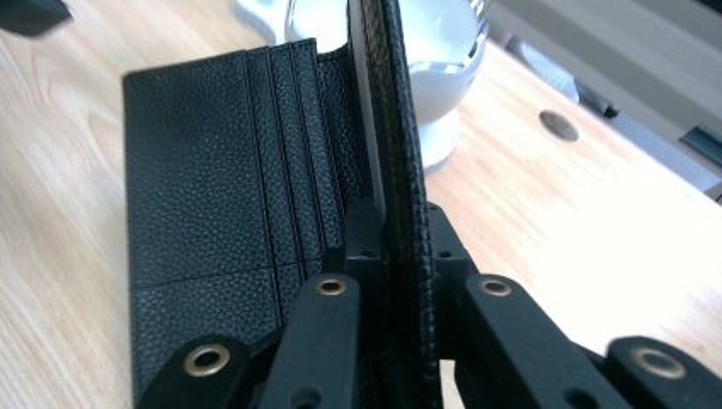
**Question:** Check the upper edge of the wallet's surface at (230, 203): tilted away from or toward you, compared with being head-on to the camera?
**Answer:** away from me

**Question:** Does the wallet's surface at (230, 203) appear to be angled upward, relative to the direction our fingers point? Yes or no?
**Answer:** yes

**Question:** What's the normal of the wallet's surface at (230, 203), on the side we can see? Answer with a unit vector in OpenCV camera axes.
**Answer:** x=0.04, y=-0.21, z=-0.98

